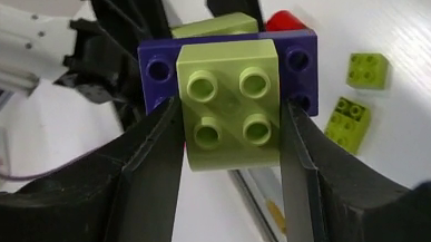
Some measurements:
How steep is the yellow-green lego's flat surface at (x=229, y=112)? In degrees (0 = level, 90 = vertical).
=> 56 deg
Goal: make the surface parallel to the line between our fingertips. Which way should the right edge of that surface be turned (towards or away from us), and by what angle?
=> turn it 3 deg towards us
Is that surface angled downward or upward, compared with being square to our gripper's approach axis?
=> up
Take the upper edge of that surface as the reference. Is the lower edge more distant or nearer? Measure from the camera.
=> more distant
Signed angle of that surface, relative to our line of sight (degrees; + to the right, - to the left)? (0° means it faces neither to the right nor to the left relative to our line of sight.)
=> 0
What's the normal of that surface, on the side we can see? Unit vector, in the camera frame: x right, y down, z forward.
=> (-0.02, 0.46, -0.89)
